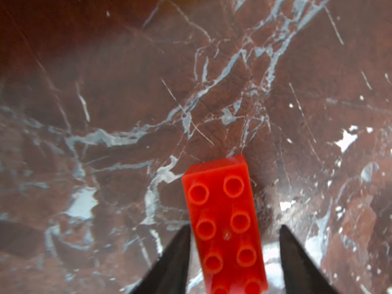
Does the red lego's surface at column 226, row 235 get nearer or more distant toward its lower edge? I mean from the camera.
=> more distant
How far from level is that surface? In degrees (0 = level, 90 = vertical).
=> 3°
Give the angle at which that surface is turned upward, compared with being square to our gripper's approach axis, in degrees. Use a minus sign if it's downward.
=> 23
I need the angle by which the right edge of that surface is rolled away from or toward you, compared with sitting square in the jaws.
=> 0°
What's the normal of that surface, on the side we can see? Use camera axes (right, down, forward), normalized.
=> (-0.21, 0.13, -0.97)
